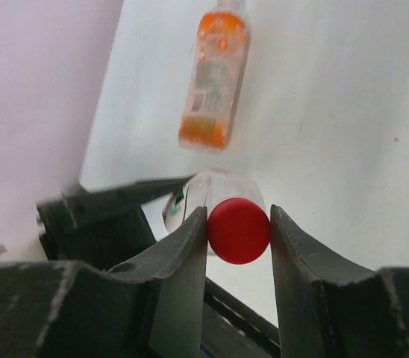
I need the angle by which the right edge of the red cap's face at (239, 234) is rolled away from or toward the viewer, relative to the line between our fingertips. 6 degrees away from the viewer
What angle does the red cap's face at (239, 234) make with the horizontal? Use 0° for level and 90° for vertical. 42 degrees
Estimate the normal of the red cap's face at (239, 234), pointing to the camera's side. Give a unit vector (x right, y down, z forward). (-0.03, 0.06, -1.00)
